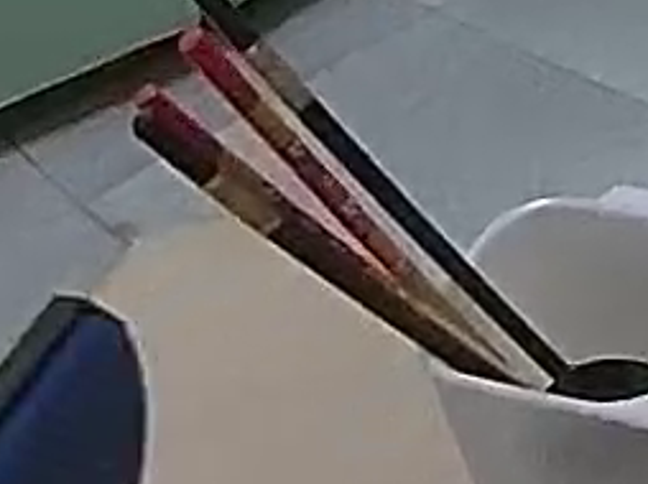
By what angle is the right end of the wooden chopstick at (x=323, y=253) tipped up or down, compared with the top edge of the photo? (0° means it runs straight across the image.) down by 37°
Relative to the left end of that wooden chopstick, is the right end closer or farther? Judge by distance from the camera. farther
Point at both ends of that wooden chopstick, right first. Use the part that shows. (x=514, y=393) and (x=136, y=105)
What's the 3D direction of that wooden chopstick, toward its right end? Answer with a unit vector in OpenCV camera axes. [0.66, 0.51, 0.55]
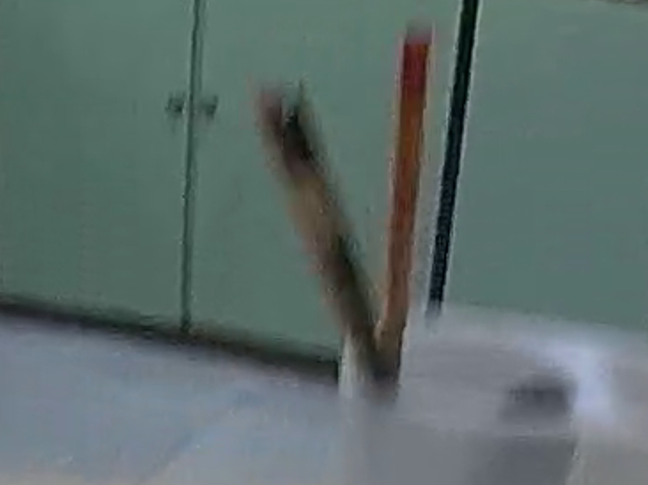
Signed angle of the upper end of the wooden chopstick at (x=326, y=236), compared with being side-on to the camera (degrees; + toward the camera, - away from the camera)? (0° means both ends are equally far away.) 38
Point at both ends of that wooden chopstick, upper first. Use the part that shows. (x=269, y=86) and (x=381, y=388)
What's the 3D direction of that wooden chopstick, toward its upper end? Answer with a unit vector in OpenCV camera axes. [-0.27, -0.75, -0.60]
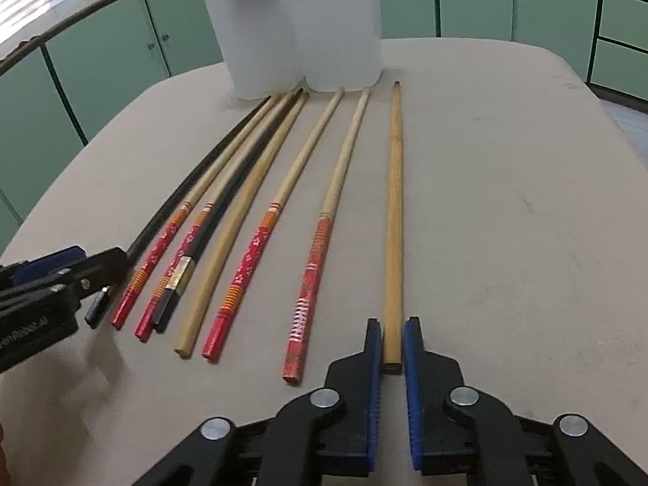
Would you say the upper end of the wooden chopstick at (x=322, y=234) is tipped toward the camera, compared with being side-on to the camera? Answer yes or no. no
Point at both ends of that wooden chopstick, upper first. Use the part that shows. (x=366, y=87) and (x=288, y=384)
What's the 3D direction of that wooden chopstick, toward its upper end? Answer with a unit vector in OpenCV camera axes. [0.19, -0.74, 0.65]
